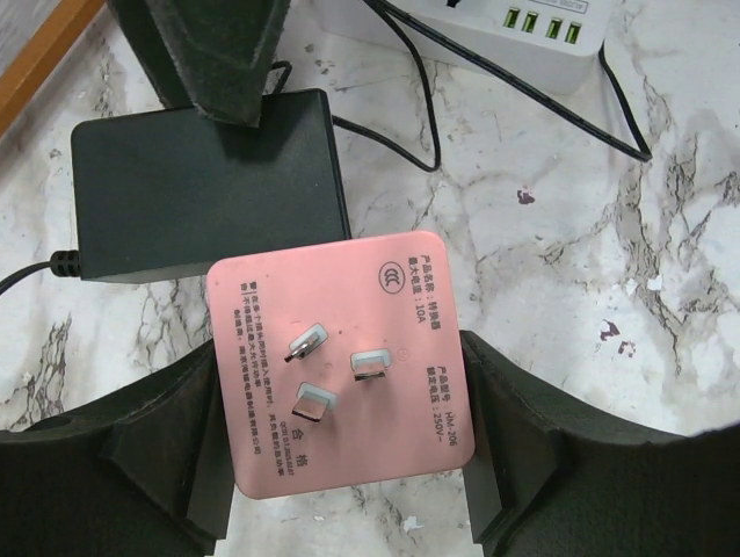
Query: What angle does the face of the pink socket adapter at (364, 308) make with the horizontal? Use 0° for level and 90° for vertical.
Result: 10°
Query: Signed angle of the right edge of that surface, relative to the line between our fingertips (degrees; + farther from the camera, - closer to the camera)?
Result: 0
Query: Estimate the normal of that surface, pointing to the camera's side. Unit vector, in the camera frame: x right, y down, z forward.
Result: (-0.01, -0.08, -1.00)
